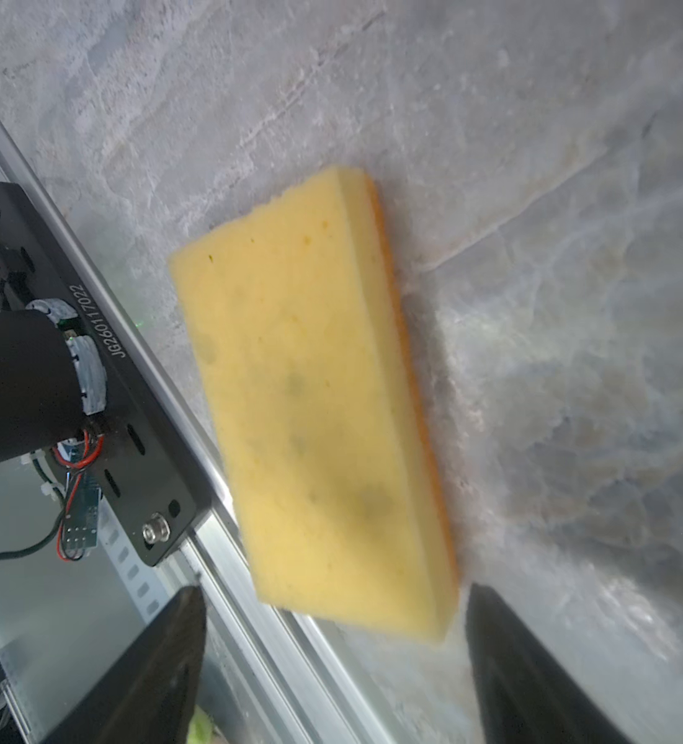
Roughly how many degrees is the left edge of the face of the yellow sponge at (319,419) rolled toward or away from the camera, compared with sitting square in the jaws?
away by 32°
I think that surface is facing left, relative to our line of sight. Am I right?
yes
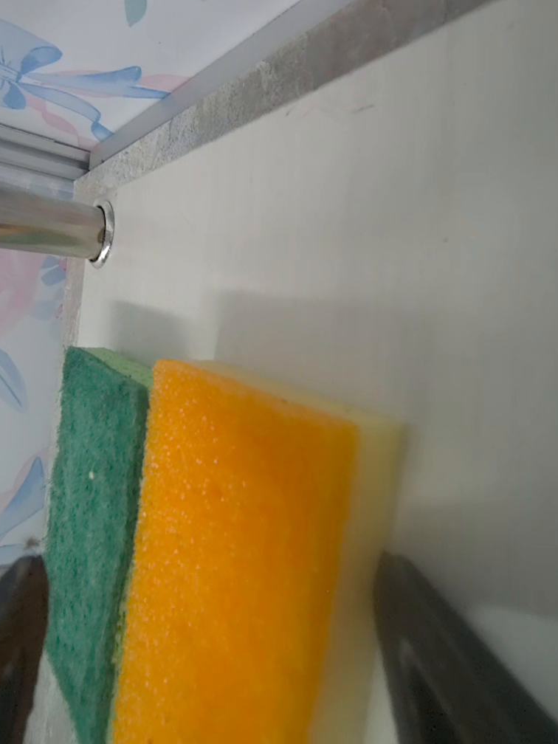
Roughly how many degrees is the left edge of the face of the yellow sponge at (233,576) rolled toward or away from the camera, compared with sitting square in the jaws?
away by 52°
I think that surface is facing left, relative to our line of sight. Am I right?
yes
